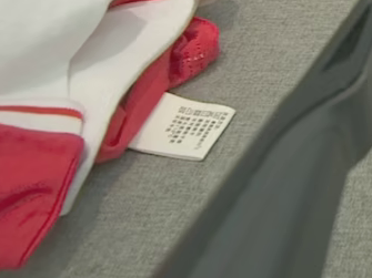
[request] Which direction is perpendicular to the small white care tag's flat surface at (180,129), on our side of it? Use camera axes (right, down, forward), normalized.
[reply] (-0.24, -0.59, -0.77)
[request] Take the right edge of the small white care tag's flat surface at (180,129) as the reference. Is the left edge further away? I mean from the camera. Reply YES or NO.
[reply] YES
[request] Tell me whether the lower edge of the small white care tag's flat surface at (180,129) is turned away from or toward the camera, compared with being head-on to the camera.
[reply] Toward the camera
